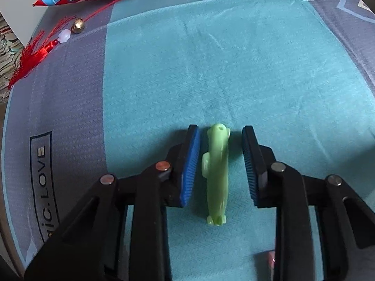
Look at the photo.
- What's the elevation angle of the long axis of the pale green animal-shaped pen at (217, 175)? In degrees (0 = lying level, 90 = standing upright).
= 2°
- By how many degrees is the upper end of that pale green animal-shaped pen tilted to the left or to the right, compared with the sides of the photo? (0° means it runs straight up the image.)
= 1° right
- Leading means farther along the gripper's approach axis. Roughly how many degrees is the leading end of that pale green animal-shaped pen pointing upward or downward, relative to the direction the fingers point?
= 47° up
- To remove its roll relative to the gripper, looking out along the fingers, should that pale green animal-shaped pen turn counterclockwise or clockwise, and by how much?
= Turn it 1° CCW
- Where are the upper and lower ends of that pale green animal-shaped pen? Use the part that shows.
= (218, 123) and (216, 225)
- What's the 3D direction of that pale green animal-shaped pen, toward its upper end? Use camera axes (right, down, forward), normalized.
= [0.08, -0.98, 0.17]
